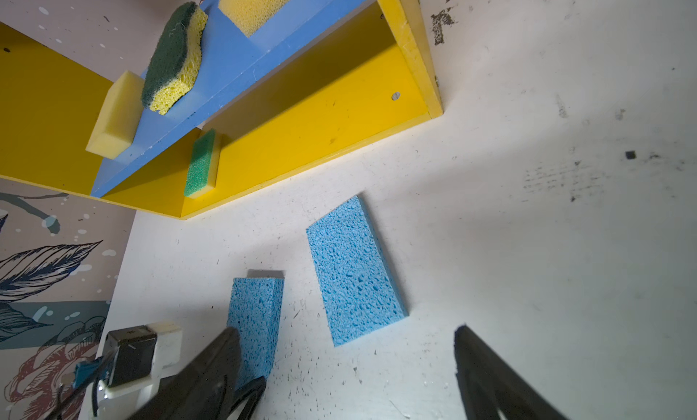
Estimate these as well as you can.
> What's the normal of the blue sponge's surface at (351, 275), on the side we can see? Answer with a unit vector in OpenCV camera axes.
(-0.54, -0.27, -0.80)
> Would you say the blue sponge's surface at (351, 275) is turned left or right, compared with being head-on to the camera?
Left
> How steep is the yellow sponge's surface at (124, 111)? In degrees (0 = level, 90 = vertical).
88°
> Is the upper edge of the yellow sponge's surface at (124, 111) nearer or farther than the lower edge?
Farther
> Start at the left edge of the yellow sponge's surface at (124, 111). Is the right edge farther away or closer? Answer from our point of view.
Farther away
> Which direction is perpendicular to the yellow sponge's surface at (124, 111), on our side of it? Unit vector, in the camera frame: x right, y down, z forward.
(0.82, -0.18, -0.54)
